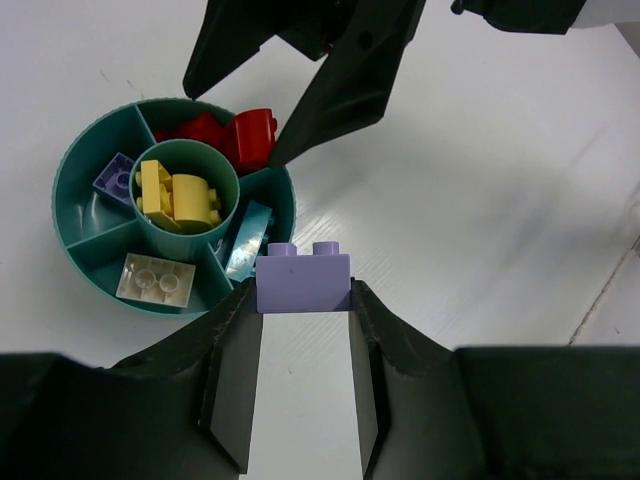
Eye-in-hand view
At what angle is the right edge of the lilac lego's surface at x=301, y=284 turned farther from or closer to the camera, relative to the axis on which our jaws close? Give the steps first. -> Normal (right, down, forward): x=0.00, y=-0.02, z=-1.00
Line between the fingertips: x=1.00, y=-0.01, z=-0.01
Result: 0 degrees
